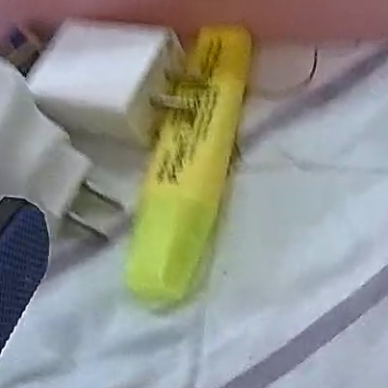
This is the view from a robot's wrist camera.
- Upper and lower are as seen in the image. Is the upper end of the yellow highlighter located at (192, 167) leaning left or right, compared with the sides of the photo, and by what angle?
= right by 15 degrees
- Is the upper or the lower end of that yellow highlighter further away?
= upper
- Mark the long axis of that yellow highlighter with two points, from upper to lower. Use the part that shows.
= (231, 24) and (157, 310)
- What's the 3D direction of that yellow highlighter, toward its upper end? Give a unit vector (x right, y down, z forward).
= x=0.23, y=-0.89, z=0.40
